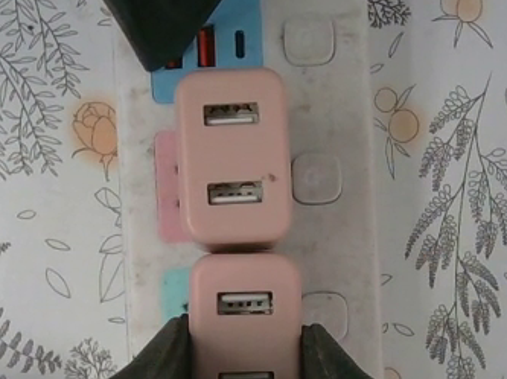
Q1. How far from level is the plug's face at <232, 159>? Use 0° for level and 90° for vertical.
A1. 4 degrees

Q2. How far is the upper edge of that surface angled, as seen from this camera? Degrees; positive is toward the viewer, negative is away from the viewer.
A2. -11

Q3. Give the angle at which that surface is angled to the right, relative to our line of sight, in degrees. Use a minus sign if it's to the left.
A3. -5

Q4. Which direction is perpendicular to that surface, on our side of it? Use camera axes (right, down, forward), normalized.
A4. [-0.06, -0.14, -0.99]

